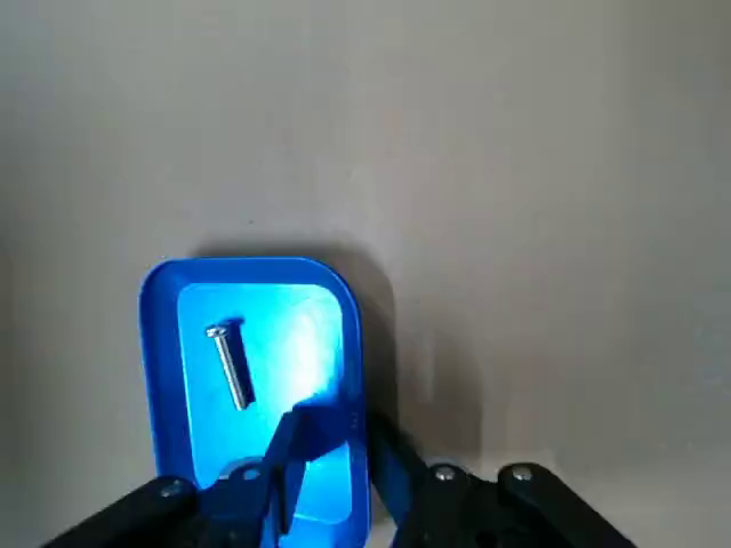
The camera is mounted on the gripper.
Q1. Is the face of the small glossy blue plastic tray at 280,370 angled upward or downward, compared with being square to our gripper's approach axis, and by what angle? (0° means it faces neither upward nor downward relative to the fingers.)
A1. Downward by 1°.

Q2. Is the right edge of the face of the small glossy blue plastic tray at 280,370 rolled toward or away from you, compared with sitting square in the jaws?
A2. Toward me.

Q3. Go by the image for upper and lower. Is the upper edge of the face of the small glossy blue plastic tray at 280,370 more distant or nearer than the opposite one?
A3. Nearer.

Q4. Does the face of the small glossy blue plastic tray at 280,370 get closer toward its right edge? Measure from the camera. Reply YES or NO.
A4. YES

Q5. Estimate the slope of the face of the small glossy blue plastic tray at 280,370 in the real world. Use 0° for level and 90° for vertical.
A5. 1°.

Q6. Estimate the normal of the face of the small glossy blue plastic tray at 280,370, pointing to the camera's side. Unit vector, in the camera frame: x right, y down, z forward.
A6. (-0.33, 0.13, -0.93)

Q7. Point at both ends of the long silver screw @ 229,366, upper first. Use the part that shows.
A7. 217,324 and 241,409

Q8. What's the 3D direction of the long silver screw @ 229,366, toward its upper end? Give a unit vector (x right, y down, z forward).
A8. (-0.22, -0.97, -0.14)

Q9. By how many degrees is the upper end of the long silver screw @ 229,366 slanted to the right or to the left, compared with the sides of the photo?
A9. To the left by 16°.

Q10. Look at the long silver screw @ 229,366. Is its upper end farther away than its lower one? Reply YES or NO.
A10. NO

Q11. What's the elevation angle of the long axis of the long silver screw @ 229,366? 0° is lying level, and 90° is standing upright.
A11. 4°.

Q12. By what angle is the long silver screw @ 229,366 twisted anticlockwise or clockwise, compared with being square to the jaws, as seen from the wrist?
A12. Anticlockwise by 12°.

